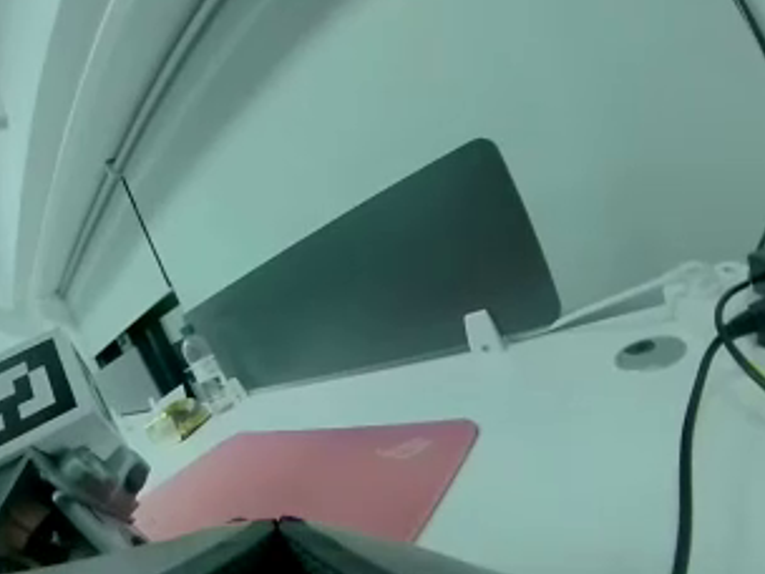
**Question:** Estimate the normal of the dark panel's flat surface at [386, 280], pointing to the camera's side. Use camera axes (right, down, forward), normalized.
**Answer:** (-0.45, 0.32, -0.84)

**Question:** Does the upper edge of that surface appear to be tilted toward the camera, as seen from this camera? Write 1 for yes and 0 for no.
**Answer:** 1

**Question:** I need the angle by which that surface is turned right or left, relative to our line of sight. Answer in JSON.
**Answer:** {"direction": "left", "degrees": 27}

